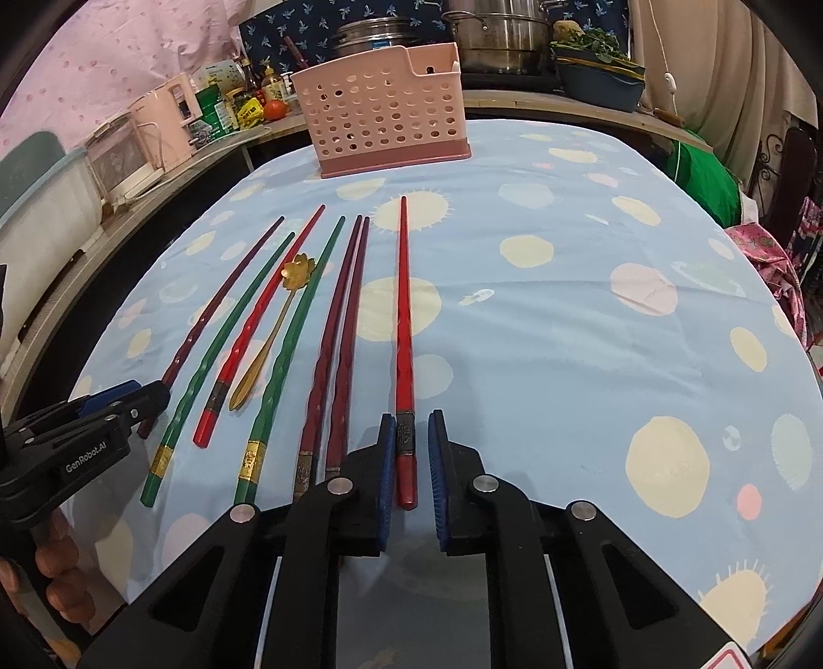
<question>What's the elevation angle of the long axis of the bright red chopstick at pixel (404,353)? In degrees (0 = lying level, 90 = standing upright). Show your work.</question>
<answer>Ends: upper (403,196); lower (407,510)
Axis, lower to upper (right, down, forward): x=-0.02, y=-0.75, z=0.66
Up: x=-0.16, y=-0.64, z=-0.75
Result: 1 degree</answer>
